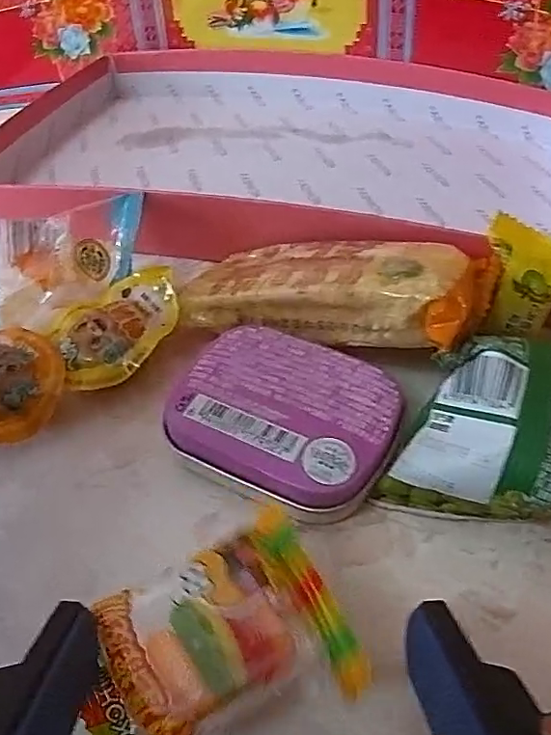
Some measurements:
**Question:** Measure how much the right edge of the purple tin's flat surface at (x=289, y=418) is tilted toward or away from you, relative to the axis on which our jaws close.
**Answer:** 3° toward

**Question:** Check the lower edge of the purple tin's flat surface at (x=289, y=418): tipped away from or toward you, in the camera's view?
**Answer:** Toward

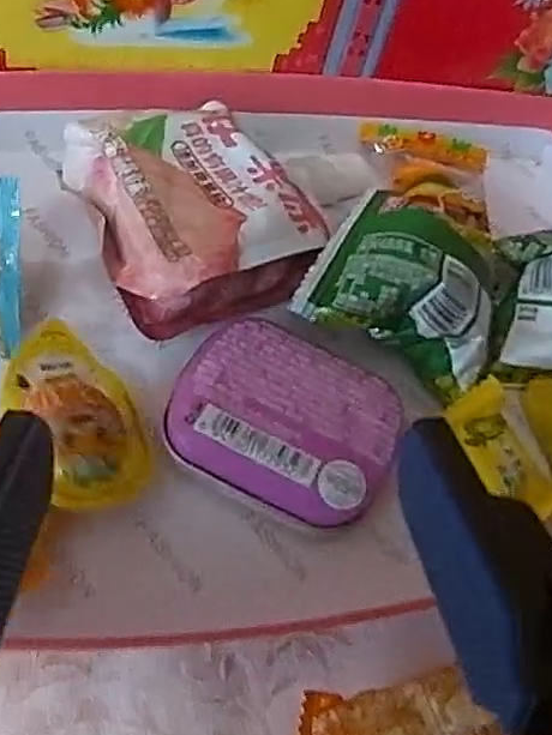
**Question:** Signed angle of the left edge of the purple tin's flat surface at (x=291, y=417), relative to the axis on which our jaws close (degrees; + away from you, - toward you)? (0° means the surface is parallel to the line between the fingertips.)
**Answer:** -8

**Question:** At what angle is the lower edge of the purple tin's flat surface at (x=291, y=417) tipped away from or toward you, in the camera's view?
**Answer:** 26° toward

